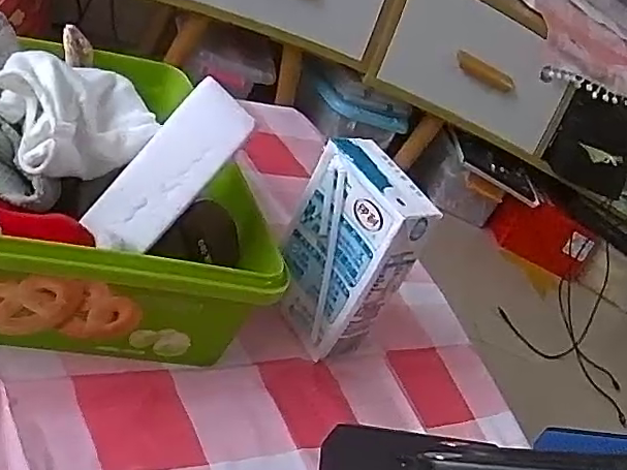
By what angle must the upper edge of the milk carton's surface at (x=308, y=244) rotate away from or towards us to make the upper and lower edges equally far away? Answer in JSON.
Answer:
{"turn": "away", "degrees": 6}
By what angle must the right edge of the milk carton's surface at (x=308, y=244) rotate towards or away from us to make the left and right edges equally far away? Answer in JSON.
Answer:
{"turn": "away", "degrees": 40}
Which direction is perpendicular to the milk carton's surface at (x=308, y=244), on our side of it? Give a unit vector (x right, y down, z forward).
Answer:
[-0.64, 0.08, -0.76]
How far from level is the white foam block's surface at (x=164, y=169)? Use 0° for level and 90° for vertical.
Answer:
63 degrees
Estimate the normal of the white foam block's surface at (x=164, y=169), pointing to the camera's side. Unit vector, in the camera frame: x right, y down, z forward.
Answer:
[0.05, 0.06, -1.00]
